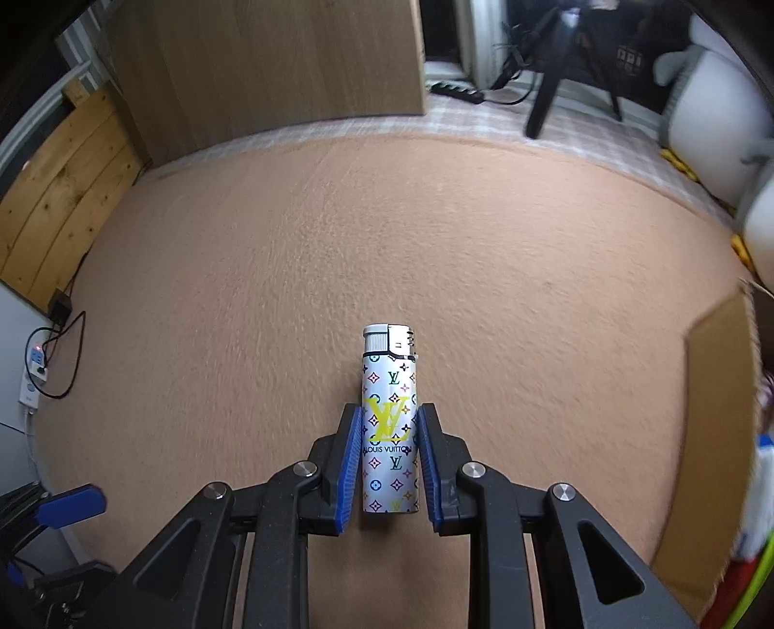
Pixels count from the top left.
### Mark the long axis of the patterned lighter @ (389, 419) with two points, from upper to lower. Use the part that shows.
(387, 323) and (391, 513)

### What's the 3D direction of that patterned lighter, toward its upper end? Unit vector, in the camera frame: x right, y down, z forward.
x=-0.02, y=-0.91, z=0.41

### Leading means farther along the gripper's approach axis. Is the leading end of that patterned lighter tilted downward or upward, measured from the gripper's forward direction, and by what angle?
up by 55 degrees

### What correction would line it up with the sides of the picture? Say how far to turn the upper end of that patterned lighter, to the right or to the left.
turn it right by 1 degree

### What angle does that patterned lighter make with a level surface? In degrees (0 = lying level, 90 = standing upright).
3 degrees

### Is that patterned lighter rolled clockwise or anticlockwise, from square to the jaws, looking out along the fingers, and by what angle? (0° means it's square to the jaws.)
anticlockwise by 1 degree

